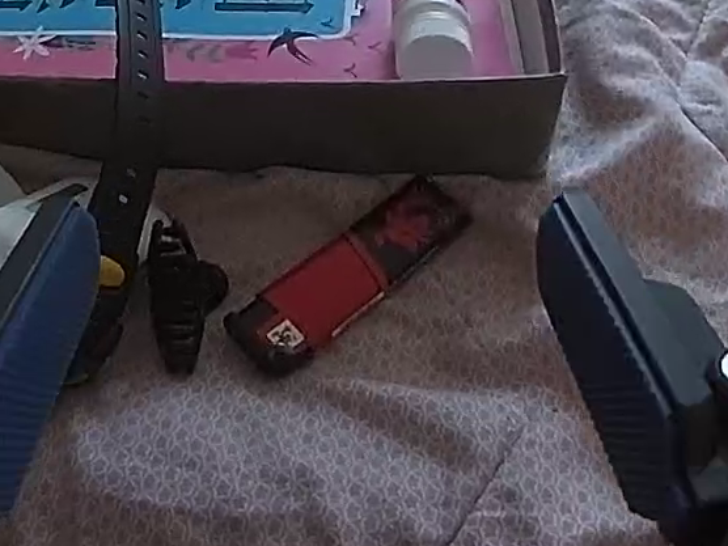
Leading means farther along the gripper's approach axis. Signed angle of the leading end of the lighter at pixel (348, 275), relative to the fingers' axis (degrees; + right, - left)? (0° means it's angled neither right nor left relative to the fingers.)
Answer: 49
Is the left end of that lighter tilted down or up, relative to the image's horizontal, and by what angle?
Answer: 39 degrees down
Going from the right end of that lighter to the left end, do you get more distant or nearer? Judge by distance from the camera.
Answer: Nearer
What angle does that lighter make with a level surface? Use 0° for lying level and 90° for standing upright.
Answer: 2 degrees
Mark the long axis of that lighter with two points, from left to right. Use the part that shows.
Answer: (244, 357) and (450, 190)
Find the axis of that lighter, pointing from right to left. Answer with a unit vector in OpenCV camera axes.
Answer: (-0.70, 0.59, -0.40)
